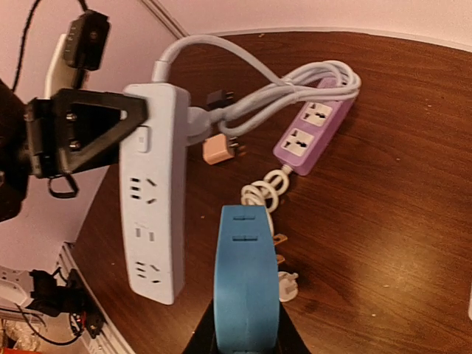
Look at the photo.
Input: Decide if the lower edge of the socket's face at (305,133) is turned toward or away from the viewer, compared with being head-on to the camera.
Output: Toward the viewer
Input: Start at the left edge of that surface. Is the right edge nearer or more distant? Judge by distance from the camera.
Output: Nearer
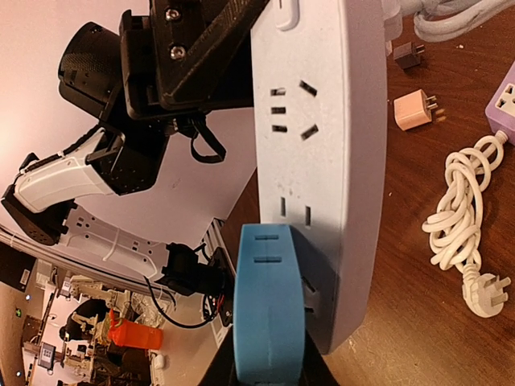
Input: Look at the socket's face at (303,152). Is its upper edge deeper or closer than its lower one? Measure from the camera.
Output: Closer
